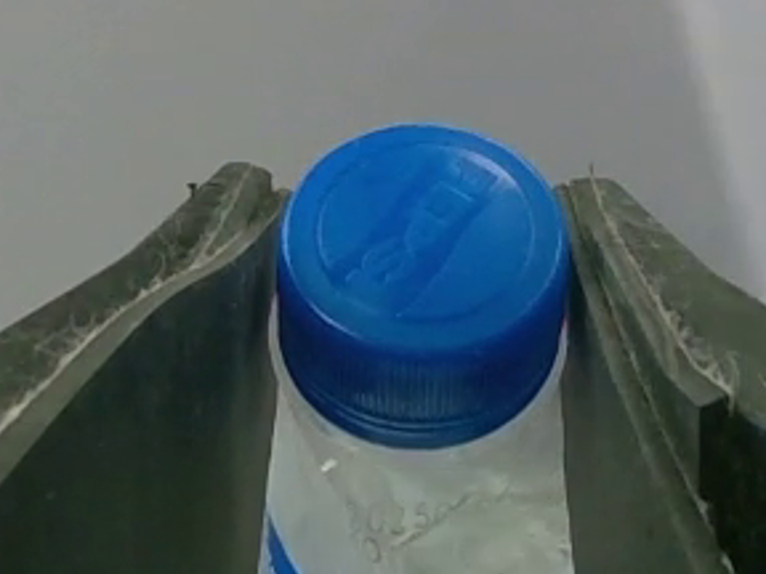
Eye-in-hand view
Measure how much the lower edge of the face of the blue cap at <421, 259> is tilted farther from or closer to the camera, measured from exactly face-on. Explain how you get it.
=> Normal (right, down, forward): (-0.04, -0.48, -0.88)
Result: Closer to the camera by 30 degrees.
